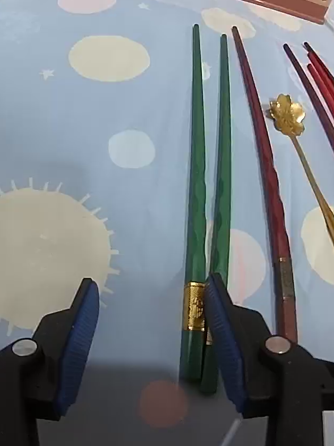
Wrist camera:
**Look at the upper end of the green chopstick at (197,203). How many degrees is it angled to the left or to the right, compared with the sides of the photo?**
1 deg right

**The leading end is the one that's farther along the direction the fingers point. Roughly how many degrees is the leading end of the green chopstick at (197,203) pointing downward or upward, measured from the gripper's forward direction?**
44 deg up

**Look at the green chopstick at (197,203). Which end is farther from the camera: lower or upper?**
upper

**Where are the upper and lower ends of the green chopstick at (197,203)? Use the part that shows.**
(195,24) and (189,381)

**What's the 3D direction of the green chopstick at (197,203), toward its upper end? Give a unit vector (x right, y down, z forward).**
[0.06, -0.89, 0.45]

